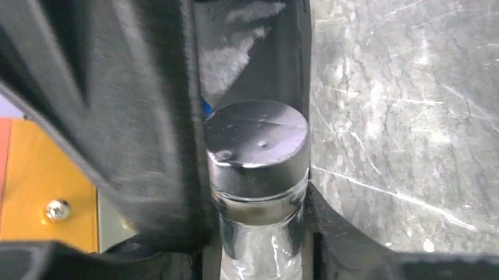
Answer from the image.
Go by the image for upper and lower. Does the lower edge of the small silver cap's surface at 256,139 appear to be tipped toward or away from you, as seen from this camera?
toward
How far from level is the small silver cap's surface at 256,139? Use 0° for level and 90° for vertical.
45 deg
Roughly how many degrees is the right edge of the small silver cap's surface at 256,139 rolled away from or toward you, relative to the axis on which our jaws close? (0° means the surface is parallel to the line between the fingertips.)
toward by 3 deg
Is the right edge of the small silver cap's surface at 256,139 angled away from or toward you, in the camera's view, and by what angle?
toward by 7 deg
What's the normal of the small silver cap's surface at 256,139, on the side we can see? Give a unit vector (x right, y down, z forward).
x=-0.10, y=-0.74, z=-0.66
